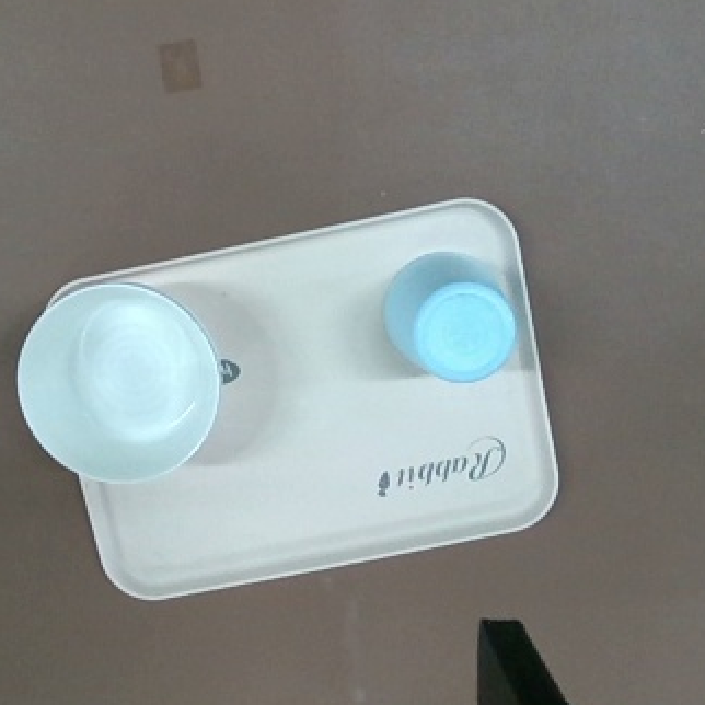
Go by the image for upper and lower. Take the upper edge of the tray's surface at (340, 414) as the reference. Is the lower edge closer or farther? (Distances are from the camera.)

farther

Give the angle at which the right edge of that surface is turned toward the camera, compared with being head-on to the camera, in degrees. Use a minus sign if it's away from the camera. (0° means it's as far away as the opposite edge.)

-2

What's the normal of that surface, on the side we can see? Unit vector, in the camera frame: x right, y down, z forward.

x=0.05, y=0.19, z=-0.98

